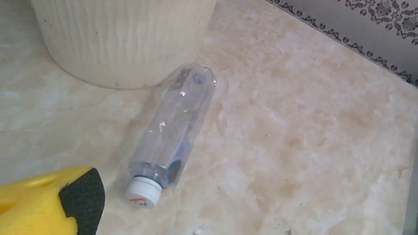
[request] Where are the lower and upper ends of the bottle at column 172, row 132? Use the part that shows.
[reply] column 136, row 204 and column 205, row 67
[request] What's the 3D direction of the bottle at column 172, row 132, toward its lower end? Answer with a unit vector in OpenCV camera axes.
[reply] x=-0.32, y=0.76, z=-0.56
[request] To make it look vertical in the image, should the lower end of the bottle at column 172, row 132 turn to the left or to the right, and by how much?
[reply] turn it 27 degrees to the right
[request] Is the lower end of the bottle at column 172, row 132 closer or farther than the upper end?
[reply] closer
